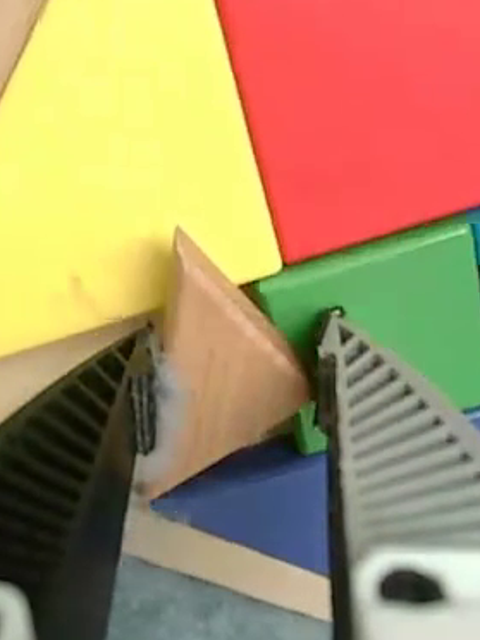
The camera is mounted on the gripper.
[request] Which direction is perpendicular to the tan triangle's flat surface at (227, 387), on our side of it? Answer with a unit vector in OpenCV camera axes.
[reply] [-0.02, 0.56, -0.83]
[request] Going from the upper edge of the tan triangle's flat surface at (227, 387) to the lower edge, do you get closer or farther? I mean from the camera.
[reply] Farther.
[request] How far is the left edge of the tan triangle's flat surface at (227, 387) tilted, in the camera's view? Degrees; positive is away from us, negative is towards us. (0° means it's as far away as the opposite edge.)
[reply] 3
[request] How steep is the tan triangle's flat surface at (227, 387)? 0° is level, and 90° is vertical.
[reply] 11°.
